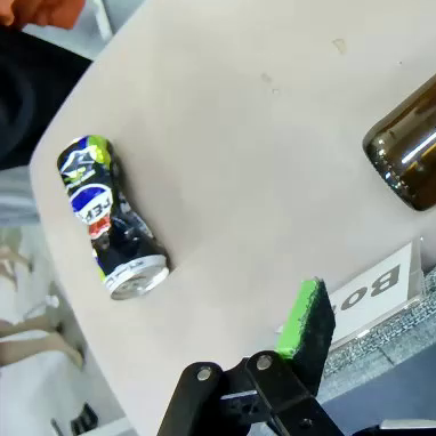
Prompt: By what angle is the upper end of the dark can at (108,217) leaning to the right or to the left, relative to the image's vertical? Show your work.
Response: Ends: upper (75,139); lower (147,292)
Result: To the left by 25°

